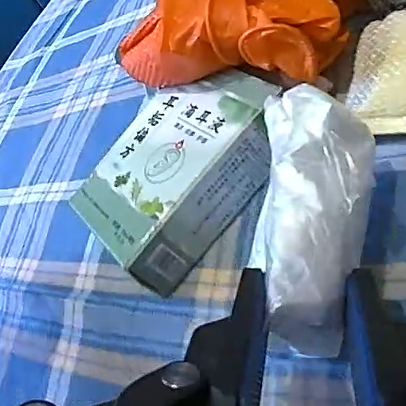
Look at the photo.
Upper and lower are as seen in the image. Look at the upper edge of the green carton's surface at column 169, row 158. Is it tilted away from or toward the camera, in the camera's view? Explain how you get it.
Normal (right, down, forward): x=-0.51, y=-0.49, z=-0.71
Result: away from the camera
